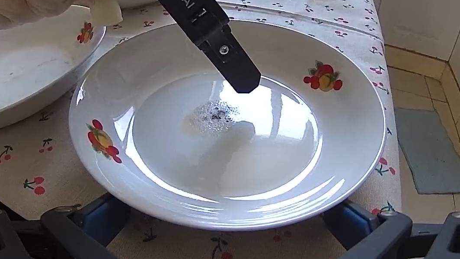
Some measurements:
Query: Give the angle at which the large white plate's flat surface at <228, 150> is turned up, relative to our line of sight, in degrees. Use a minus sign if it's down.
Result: 38
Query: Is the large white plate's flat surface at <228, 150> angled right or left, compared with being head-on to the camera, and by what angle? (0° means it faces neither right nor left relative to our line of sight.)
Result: Right by 2 degrees.
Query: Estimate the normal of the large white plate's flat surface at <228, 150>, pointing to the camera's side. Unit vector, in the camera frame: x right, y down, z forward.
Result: [0.03, -0.66, -0.75]
